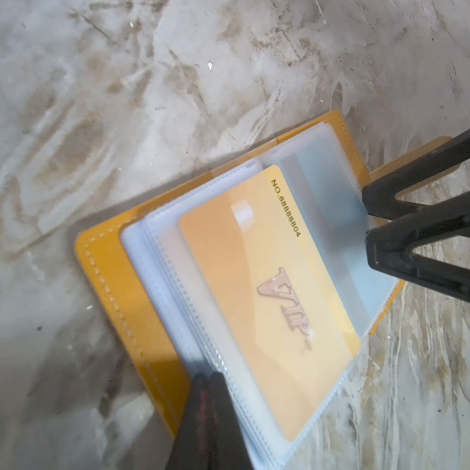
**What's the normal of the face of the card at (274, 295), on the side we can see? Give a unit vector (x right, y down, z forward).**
x=0.55, y=-0.17, z=-0.81

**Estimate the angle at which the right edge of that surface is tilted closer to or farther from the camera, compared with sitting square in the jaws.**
28° farther

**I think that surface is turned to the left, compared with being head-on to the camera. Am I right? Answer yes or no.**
no

